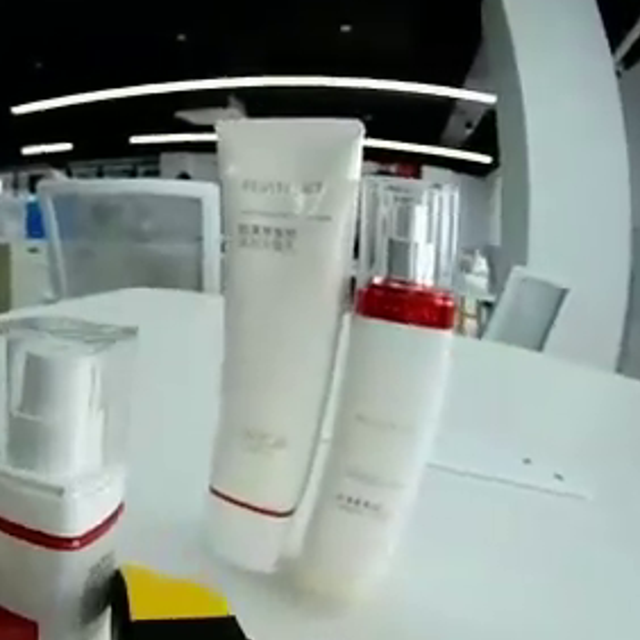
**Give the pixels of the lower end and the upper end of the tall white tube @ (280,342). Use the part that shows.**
(237,566) and (286,115)

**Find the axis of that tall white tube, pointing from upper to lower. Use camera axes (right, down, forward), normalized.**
[-0.12, 0.99, 0.11]

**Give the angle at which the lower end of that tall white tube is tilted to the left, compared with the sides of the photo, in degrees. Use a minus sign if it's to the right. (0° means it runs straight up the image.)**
6

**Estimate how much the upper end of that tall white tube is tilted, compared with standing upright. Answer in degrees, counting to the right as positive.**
0

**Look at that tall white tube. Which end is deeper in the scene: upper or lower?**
Lower.

